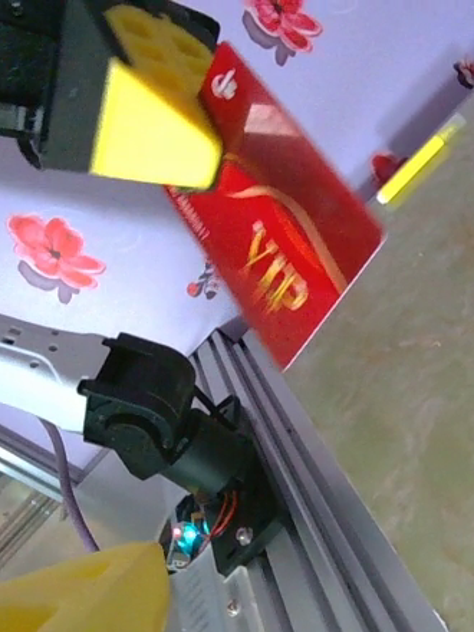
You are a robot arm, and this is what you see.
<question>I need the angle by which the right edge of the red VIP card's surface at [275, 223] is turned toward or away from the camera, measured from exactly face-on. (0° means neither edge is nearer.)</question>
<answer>47 degrees toward the camera</answer>
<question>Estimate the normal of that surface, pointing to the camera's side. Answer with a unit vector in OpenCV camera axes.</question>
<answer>[-0.77, 0.06, -0.64]</answer>
